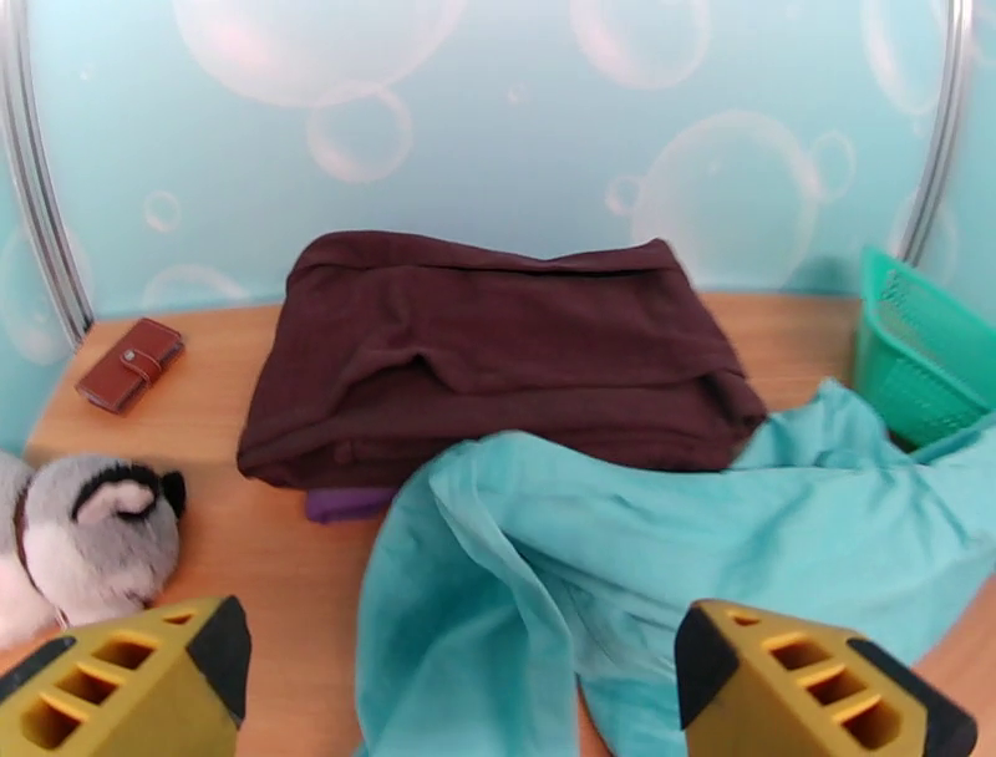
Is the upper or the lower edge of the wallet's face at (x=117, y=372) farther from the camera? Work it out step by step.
Normal (right, down, forward): (0.09, -0.71, -0.70)
Result: Upper.

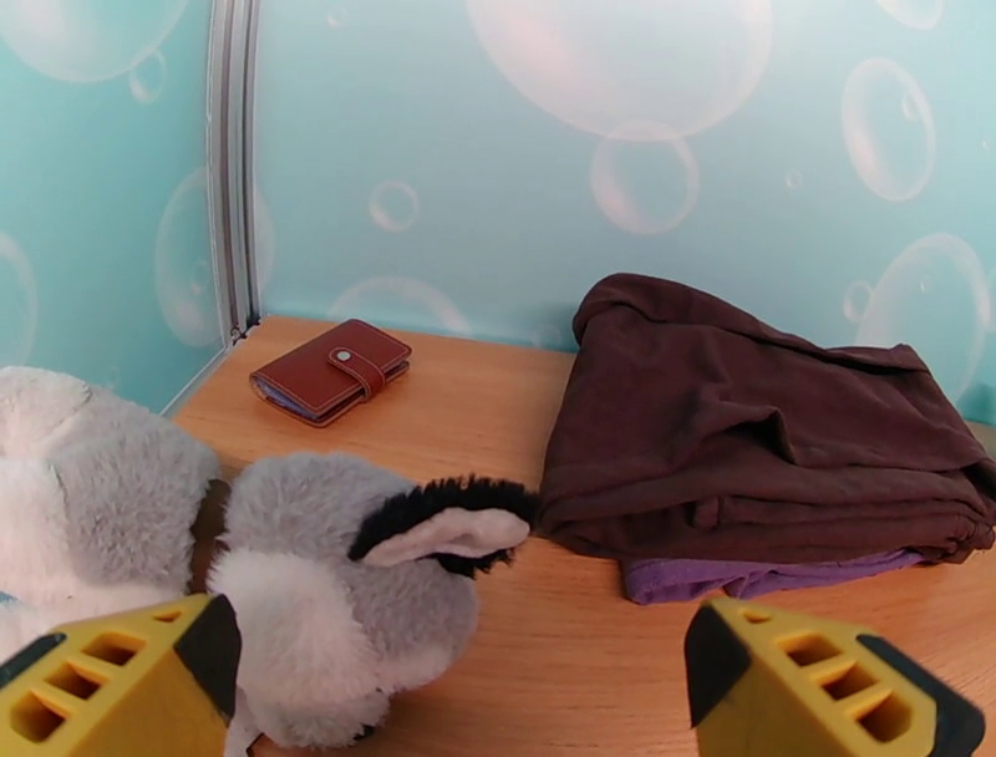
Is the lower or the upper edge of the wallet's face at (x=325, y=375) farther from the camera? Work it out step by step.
Normal (right, down, forward): (0.14, -0.81, -0.57)
Result: Upper.

